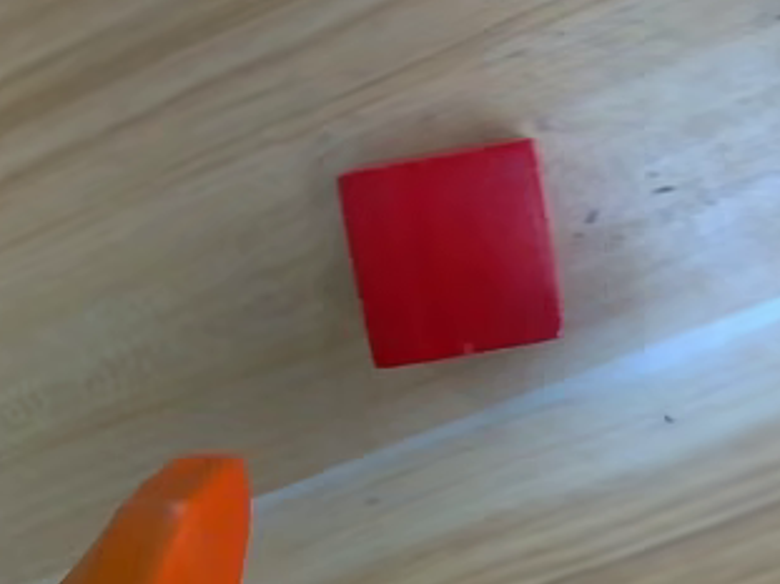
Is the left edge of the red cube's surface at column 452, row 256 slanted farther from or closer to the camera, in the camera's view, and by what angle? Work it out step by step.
Normal (right, down, forward): x=-0.11, y=0.17, z=-0.98
Result: 3° farther from the camera

